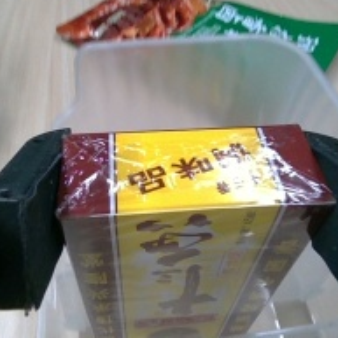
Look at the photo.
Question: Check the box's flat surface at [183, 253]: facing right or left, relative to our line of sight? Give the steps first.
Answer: Normal (right, down, forward): (0.12, 0.76, -0.64)
Result: Right

